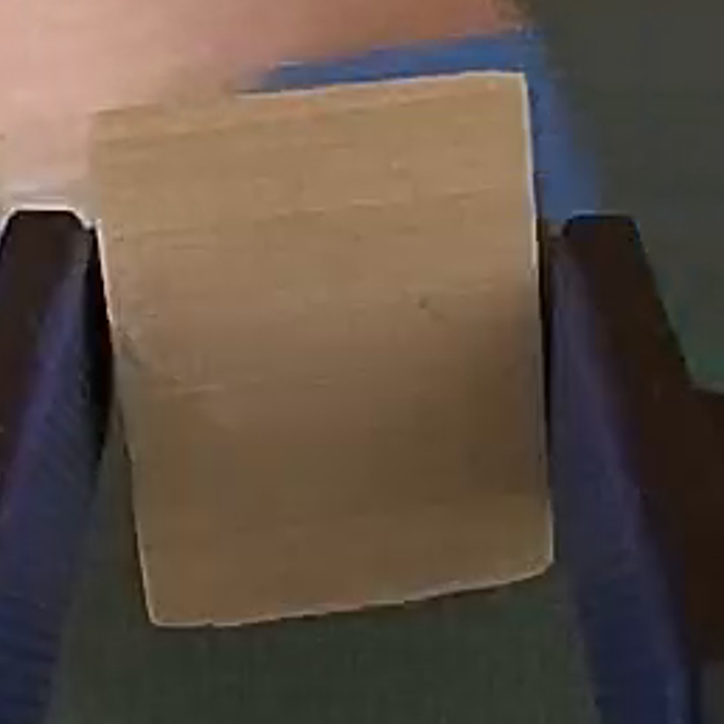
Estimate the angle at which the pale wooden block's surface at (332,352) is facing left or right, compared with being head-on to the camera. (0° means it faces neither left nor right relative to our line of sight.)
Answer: 4 degrees right.
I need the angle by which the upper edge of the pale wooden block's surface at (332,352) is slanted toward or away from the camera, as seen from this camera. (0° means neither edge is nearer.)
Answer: 21 degrees toward.
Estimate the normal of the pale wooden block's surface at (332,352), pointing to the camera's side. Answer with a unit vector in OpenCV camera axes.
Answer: [0.08, 0.37, -0.93]
